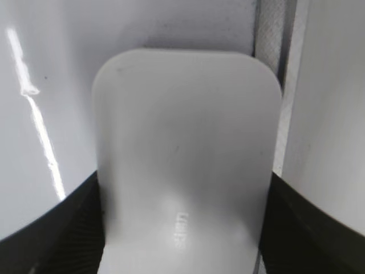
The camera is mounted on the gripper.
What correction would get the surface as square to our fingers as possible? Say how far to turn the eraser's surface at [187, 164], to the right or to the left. turn it 2 degrees right
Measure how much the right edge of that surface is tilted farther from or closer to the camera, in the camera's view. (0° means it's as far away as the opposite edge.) 1 degree farther
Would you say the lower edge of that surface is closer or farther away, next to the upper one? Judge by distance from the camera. farther away
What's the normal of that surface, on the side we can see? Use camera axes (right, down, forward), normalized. x=-0.01, y=0.32, z=-0.95
